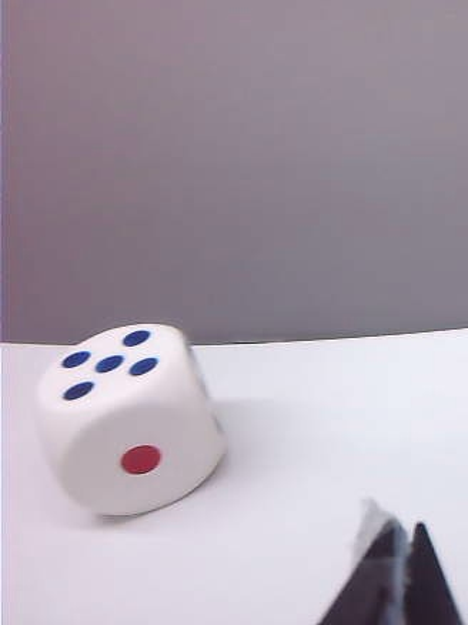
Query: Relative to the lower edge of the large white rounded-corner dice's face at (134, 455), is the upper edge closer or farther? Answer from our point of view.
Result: Closer
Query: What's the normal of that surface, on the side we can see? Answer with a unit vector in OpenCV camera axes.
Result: [0.11, 0.47, -0.88]
